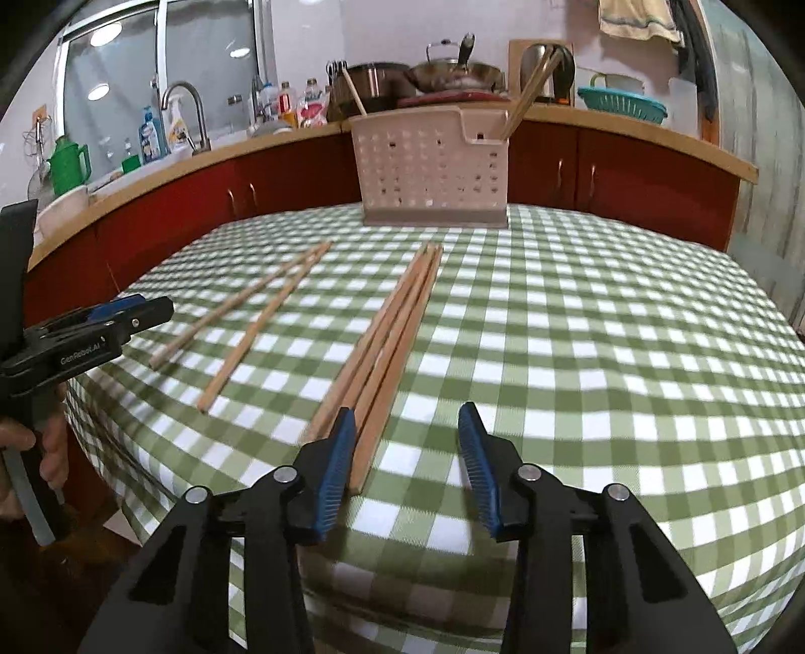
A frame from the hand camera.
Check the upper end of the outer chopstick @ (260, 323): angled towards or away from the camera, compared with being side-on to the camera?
Away from the camera
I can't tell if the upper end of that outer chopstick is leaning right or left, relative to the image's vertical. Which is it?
Right
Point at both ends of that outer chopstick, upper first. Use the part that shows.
(329, 242) and (199, 410)
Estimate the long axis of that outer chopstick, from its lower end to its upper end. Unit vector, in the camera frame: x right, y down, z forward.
x=0.13, y=-0.59, z=0.80
